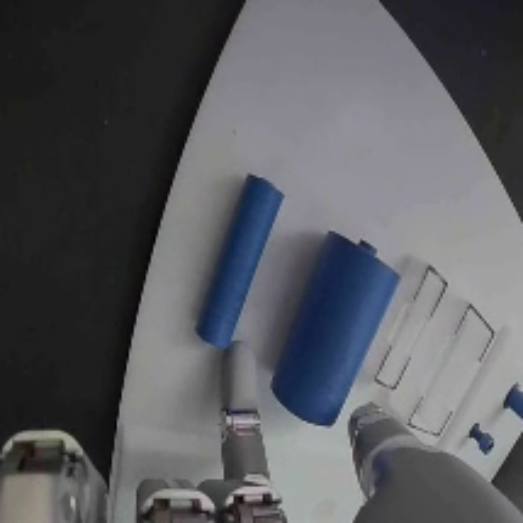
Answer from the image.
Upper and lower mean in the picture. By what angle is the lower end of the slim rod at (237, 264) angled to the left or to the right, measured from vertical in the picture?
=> 20 degrees left.
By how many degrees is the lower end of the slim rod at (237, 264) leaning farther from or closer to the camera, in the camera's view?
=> 5 degrees farther.
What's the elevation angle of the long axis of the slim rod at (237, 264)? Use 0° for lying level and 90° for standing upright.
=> 1 degree.
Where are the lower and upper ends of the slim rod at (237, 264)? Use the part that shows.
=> (209, 346) and (269, 182)
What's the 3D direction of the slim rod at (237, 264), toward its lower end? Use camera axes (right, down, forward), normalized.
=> [-0.43, 0.90, 0.06]
